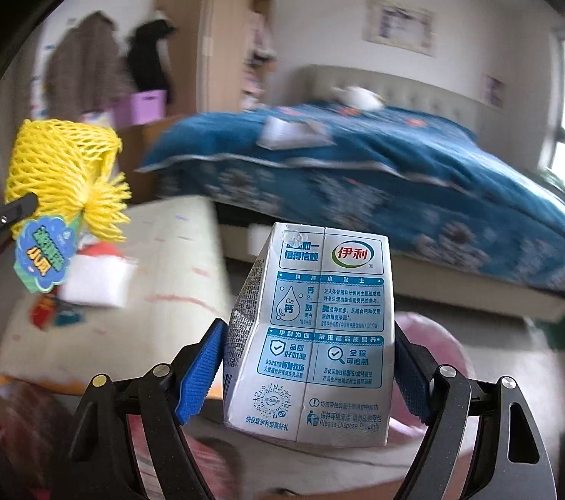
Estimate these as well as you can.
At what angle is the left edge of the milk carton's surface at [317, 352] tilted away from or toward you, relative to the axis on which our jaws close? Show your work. Normal (right, down, forward): (-0.14, -0.59, -0.80)
Line between the fingertips: (1.00, 0.00, -0.09)
Result: 4 degrees away
